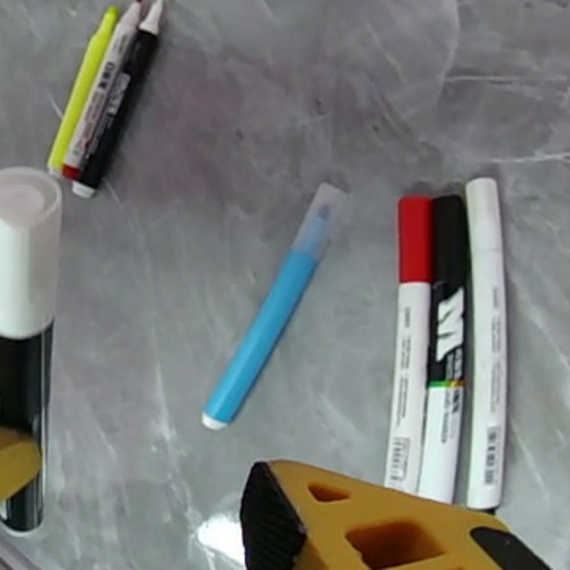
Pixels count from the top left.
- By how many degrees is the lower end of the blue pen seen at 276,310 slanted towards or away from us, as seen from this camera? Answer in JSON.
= {"direction": "away", "degrees": 8}
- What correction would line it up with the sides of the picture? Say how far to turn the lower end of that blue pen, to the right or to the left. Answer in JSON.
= {"turn": "right", "degrees": 27}
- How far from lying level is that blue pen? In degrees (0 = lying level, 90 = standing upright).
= 1 degree.
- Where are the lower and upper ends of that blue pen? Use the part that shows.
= 211,429 and 334,187
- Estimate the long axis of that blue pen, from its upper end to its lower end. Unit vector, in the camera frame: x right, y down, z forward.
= x=-0.44, y=0.89, z=0.09
